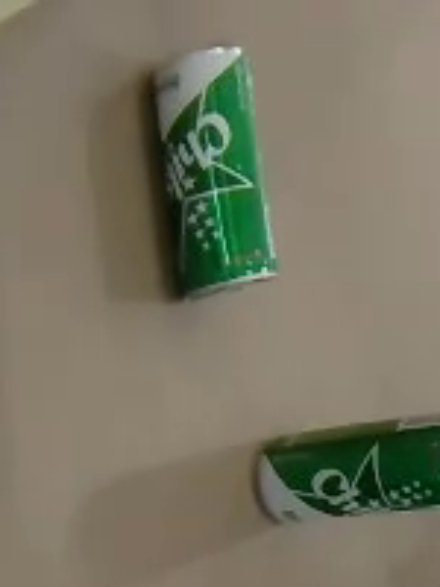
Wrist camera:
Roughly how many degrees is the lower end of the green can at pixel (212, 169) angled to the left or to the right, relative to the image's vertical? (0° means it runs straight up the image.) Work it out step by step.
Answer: Ends: lower (230, 289); upper (198, 50)
Result: right by 8°
